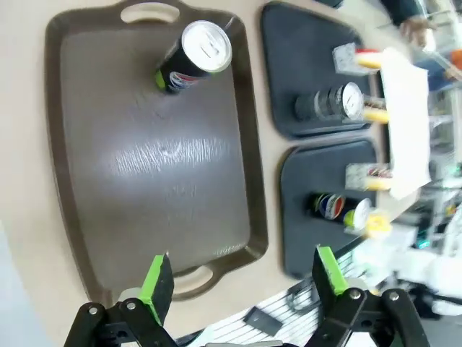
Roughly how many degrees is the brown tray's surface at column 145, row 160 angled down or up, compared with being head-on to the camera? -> down by 2°
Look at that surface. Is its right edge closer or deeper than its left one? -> deeper
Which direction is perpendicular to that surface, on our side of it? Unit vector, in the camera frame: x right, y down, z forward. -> (0.50, 0.08, -0.86)
